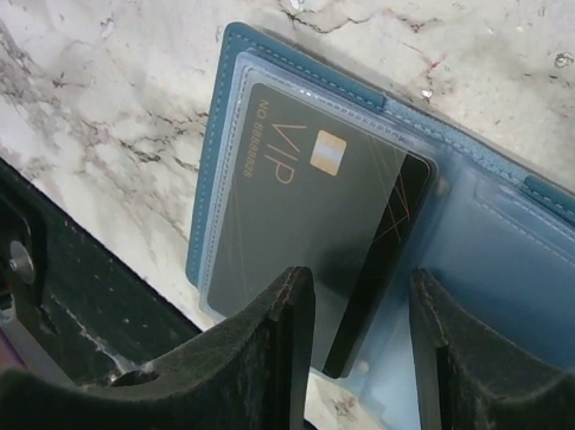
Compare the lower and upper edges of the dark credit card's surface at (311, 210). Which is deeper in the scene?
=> The lower edge.
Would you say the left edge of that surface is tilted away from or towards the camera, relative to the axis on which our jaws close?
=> Away from the camera.
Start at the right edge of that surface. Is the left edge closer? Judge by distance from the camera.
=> Nope.
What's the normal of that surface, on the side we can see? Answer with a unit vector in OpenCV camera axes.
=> x=-0.67, y=0.26, z=-0.70
